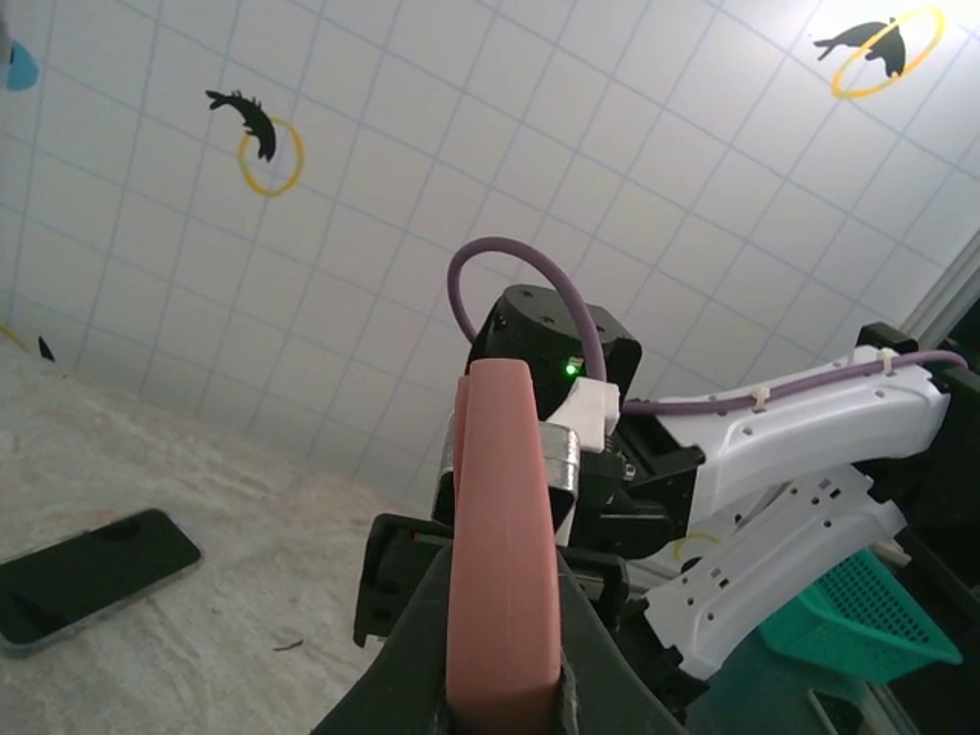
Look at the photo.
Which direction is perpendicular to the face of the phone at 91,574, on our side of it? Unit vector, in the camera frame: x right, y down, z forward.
[0.47, -0.81, -0.36]

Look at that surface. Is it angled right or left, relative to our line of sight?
Right.

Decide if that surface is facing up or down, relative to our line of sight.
Up.

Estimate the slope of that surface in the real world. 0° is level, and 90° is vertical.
2°.

